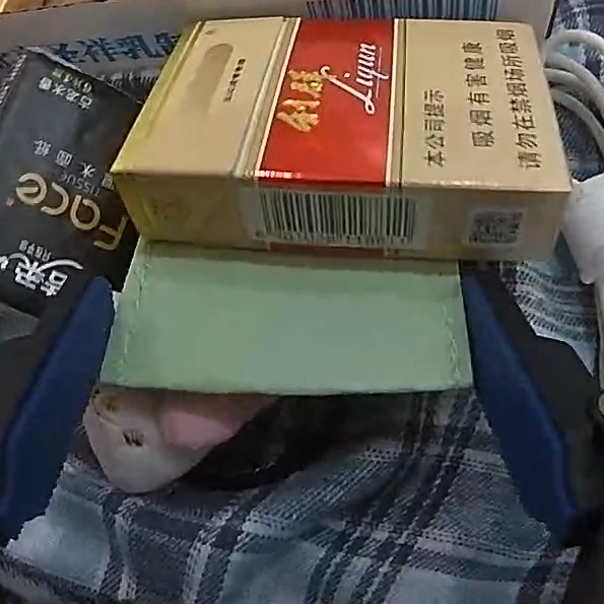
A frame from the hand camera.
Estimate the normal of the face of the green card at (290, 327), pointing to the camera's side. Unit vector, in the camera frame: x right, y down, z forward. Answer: [-0.10, -0.48, -0.87]
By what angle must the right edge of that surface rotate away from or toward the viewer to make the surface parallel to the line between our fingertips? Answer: turn it 8 degrees away from the viewer
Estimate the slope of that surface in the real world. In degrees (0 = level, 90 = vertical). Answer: 13 degrees
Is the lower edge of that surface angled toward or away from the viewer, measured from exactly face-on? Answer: toward
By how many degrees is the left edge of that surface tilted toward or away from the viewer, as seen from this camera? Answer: 8 degrees away
